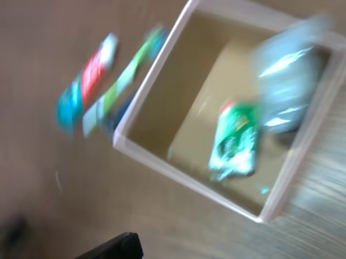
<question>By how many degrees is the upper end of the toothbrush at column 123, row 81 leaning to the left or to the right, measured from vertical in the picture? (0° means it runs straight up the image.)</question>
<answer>Right by 38°</answer>
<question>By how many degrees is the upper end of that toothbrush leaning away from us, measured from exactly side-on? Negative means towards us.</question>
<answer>-6</answer>
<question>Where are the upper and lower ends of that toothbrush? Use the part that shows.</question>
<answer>column 163, row 30 and column 81, row 134</answer>
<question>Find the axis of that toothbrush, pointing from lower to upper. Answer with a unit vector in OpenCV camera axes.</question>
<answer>x=0.60, y=-0.79, z=-0.13</answer>
